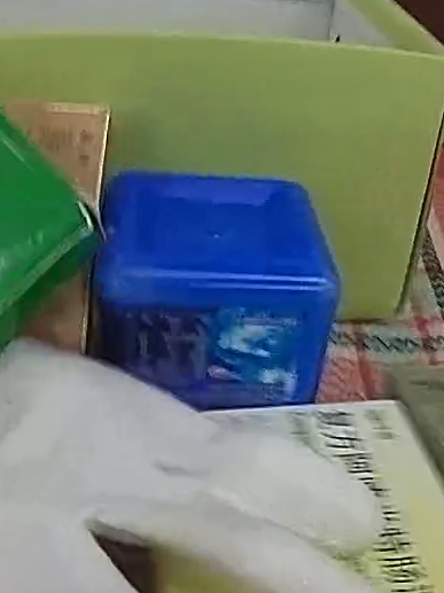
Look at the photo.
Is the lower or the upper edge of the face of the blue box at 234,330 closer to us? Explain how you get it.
Normal (right, down, forward): [0.11, 0.48, -0.87]
Result: upper
